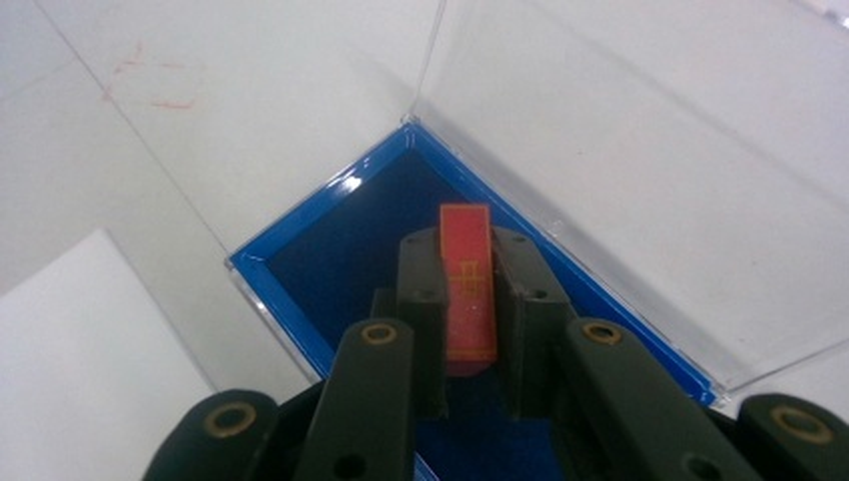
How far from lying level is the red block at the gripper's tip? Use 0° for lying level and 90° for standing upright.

3°.

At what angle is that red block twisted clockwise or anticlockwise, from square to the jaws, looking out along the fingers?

Anticlockwise by 1°.

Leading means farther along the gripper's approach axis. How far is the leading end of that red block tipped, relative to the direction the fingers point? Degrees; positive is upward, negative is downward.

46

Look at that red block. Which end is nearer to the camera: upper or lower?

Lower.

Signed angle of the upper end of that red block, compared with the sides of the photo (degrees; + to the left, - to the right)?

3

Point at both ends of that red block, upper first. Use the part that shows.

column 465, row 204 and column 475, row 375

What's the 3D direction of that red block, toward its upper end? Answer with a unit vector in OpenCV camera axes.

[-0.01, -0.90, 0.43]

